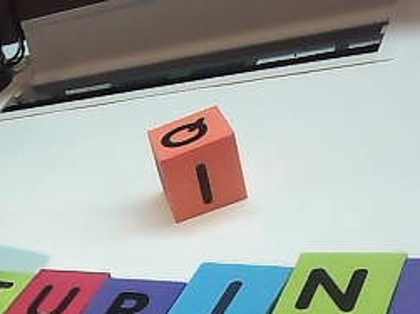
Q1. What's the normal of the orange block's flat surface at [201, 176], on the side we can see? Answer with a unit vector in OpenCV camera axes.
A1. [0.21, 0.44, -0.87]

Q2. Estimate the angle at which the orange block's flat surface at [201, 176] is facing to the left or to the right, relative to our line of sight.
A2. 13° right.

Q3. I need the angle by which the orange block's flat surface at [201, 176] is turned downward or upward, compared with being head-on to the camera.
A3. 28° down.

